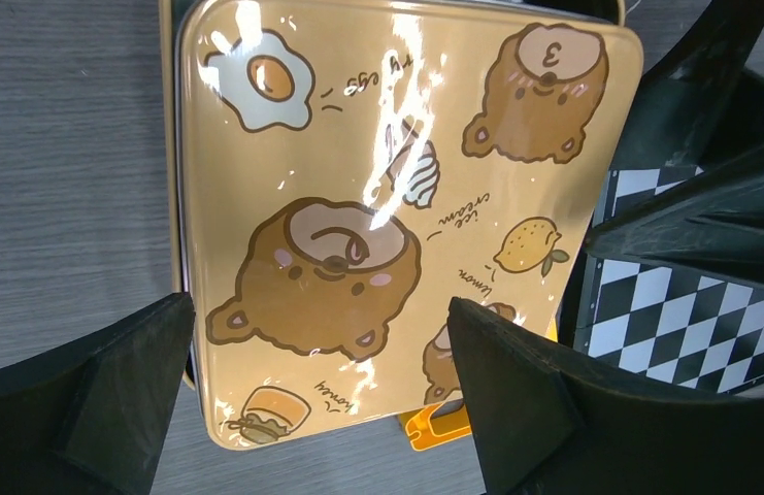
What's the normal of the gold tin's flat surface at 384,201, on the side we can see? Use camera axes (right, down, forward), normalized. [0.42, 0.43, -0.80]
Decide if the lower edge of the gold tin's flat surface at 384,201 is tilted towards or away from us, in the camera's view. away
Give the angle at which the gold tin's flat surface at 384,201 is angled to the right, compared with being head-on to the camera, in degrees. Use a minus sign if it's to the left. 27
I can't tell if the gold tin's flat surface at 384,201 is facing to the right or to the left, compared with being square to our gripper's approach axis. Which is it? right
